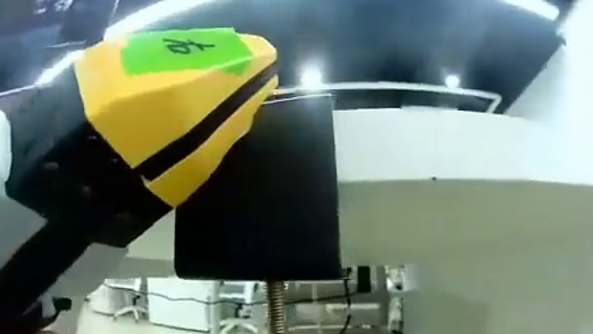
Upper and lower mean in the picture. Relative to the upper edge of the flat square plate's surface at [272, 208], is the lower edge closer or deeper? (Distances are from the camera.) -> closer
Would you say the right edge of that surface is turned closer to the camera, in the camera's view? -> yes
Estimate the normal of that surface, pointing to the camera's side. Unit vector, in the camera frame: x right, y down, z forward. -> x=-0.17, y=-0.33, z=-0.93
